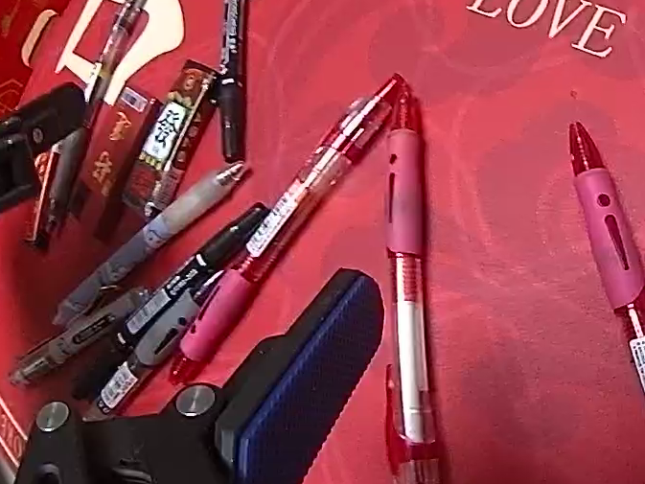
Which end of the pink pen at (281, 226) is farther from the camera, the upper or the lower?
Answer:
the lower end
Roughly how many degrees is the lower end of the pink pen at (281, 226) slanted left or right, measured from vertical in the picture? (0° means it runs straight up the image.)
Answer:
36° left
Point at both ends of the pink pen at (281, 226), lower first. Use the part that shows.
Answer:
(175, 383) and (400, 77)
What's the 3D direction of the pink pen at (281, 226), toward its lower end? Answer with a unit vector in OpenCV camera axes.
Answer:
[-0.61, 0.77, 0.16]
